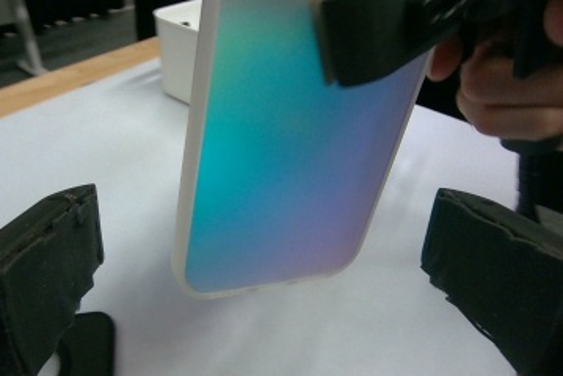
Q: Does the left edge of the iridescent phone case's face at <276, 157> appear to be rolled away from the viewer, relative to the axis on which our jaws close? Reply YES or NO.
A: NO
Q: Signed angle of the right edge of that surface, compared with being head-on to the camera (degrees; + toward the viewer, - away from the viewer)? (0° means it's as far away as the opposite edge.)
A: -28
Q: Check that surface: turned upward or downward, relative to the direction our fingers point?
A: Downward
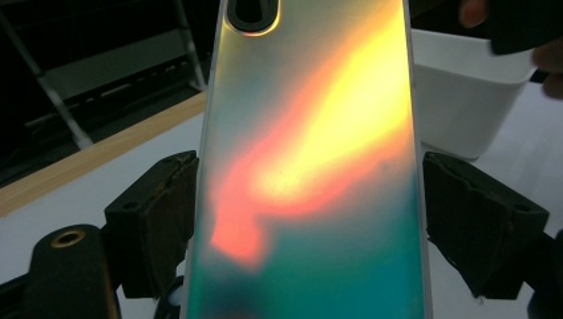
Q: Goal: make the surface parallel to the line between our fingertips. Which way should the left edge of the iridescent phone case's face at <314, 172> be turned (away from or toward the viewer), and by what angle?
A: Turn it 2 degrees toward the viewer
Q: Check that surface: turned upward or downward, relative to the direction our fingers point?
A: Upward
